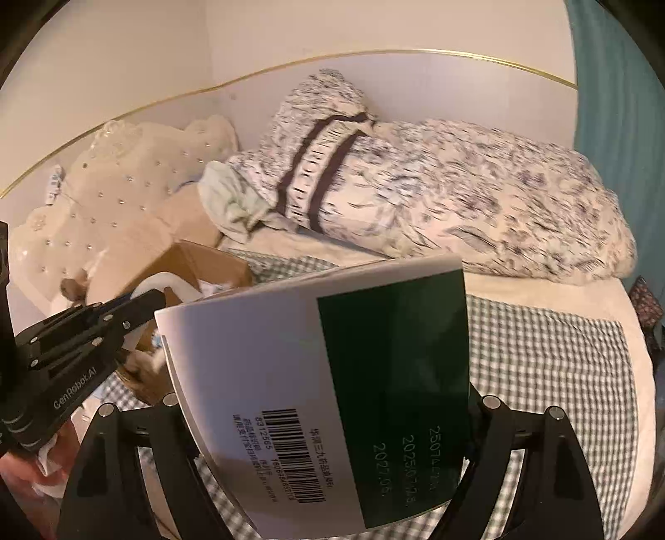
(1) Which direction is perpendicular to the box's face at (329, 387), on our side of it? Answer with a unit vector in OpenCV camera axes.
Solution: [0.06, -0.01, -1.00]
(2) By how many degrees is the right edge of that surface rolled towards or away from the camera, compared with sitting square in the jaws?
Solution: Away by 4°
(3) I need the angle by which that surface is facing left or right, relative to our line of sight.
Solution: Right by 3°
